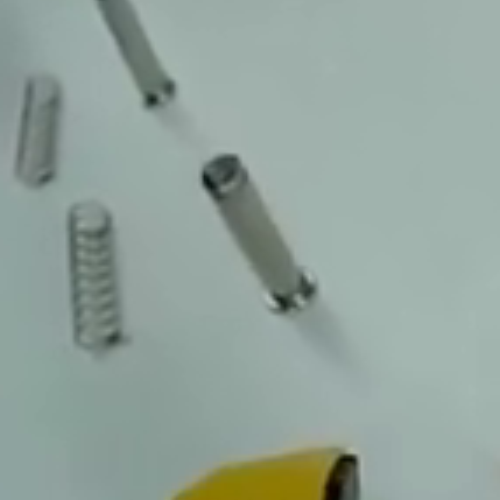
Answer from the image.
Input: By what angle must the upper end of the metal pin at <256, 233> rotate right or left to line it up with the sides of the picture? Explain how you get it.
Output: Ends: upper <215, 158>; lower <300, 308>
Result: Turn it 30 degrees right
